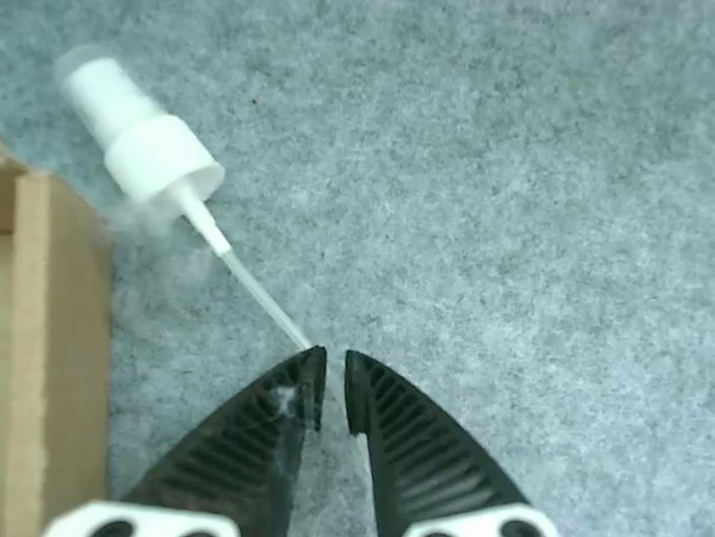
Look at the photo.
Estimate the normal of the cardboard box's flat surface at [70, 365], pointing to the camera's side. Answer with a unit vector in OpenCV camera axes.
x=0.98, y=-0.04, z=0.19

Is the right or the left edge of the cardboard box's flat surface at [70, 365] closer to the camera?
The left edge.

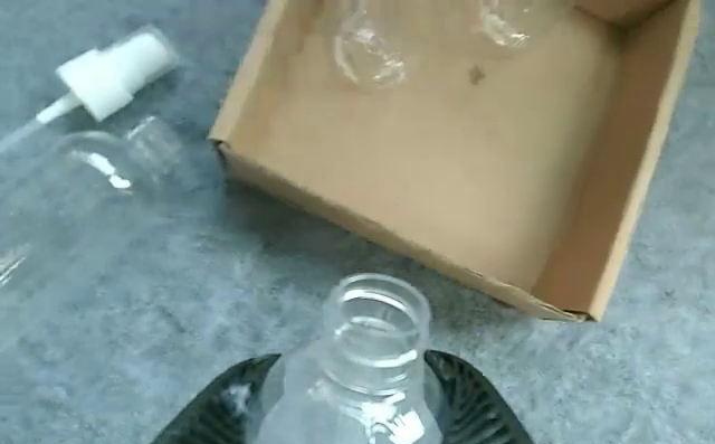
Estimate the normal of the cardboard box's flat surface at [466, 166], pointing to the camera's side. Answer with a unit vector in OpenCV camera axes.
x=0.13, y=-0.21, z=-0.97

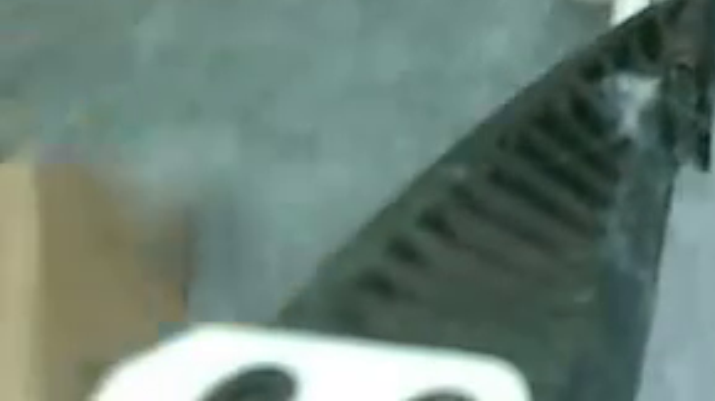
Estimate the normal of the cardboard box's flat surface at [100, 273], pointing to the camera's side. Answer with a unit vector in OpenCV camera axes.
x=0.93, y=-0.27, z=-0.24

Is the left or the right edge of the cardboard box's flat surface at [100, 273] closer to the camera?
The left edge.

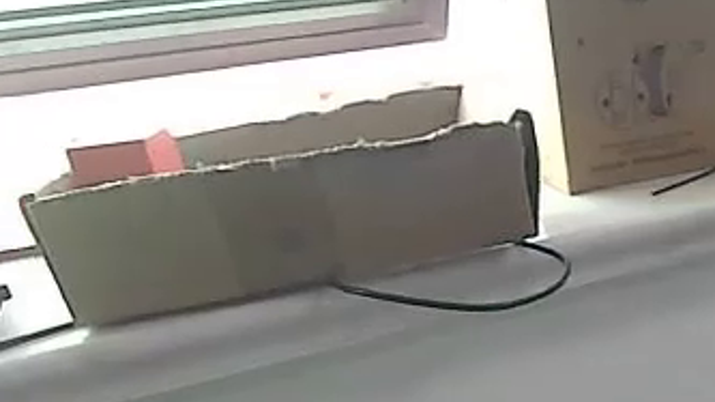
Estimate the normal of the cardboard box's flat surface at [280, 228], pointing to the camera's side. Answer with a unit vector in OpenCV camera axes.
x=0.10, y=0.26, z=-0.96

